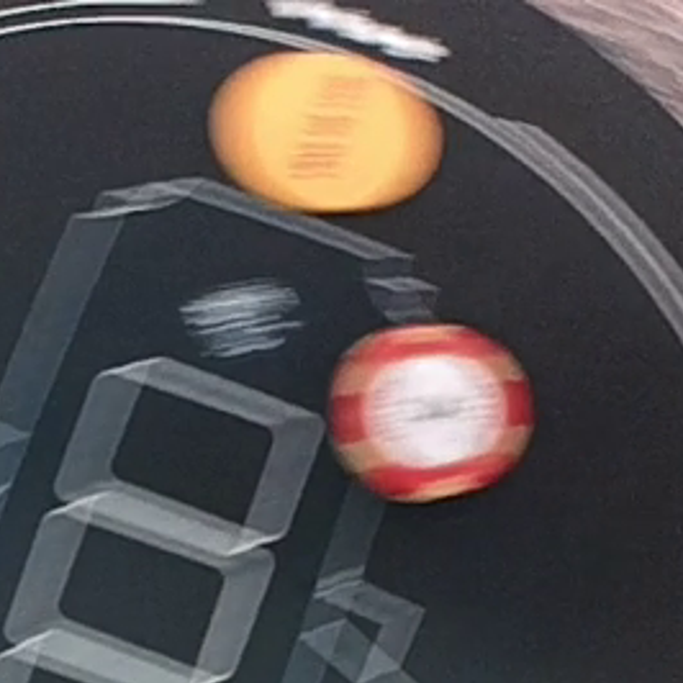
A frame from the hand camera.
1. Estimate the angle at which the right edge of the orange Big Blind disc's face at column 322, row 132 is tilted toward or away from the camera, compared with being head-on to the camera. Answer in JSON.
{"direction": "away", "degrees": 6}
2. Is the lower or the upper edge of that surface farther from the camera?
Upper
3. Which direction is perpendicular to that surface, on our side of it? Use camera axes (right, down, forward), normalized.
(0.12, -0.29, -0.95)
